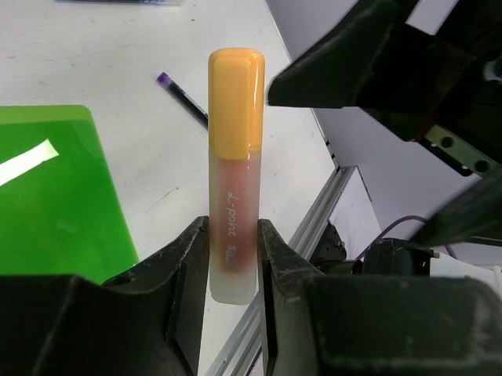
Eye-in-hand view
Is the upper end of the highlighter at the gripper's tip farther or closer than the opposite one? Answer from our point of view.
Closer.
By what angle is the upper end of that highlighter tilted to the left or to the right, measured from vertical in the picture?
1° right.
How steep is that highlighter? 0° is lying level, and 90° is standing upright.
20°.
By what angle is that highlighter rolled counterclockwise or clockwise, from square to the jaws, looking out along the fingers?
2° CW.
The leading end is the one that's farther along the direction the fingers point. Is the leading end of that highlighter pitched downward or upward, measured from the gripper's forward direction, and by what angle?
54° up.
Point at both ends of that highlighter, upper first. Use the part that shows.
<236, 48> and <232, 304>
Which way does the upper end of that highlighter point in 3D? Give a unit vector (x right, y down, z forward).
[0.03, -0.97, -0.24]
